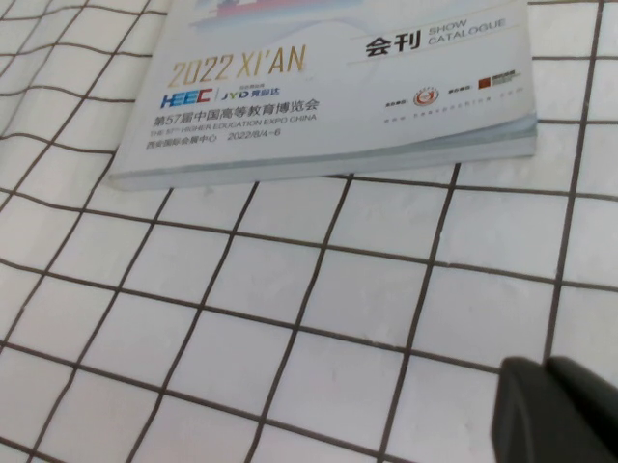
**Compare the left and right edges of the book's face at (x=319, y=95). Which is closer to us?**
right

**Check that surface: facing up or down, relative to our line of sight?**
up

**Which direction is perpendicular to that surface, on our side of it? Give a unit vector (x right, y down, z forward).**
x=-0.32, y=-0.51, z=-0.80

